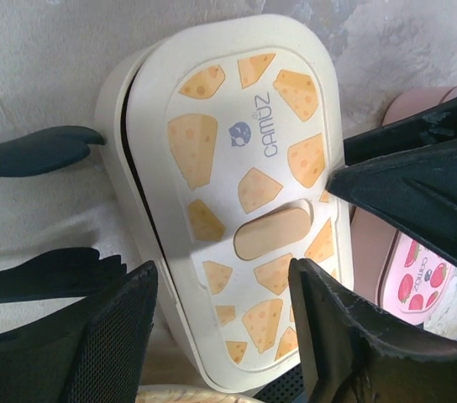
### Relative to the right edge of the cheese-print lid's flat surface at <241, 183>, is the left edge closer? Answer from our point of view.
yes

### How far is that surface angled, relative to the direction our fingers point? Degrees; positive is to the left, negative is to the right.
-33

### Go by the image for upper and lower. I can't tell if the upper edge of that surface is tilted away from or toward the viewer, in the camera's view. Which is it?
toward

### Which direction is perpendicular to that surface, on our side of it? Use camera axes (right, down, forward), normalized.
x=0.45, y=0.26, z=-0.85

